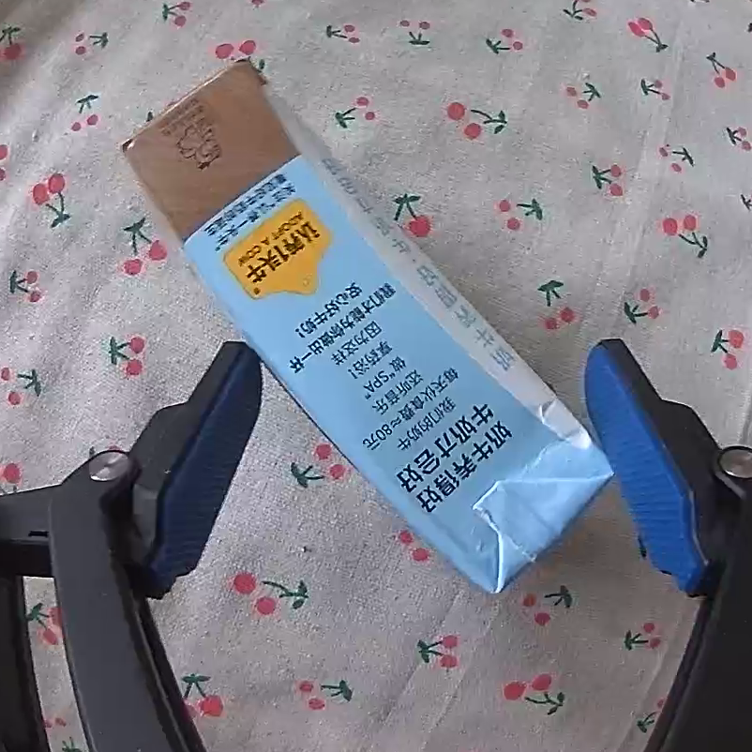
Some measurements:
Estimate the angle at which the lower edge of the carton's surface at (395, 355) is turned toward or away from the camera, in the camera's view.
Toward the camera by 7°

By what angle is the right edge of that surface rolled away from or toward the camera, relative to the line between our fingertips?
Away from the camera by 8°

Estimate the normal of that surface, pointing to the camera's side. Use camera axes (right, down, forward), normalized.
[0.06, -0.08, -0.99]

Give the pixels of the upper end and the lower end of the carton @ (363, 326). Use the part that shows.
(180, 99) and (562, 537)

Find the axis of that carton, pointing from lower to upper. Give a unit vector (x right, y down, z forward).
[-0.66, -0.75, 0.02]

